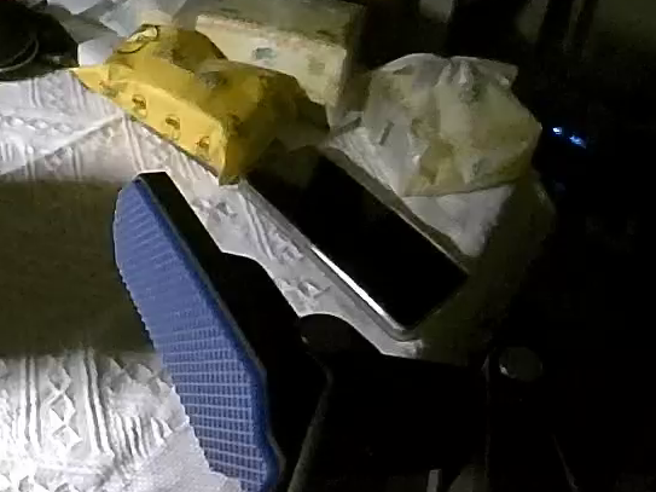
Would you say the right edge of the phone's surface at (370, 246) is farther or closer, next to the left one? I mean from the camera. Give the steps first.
Normal (right, down, forward): x=0.28, y=-0.72, z=-0.64
Result: farther
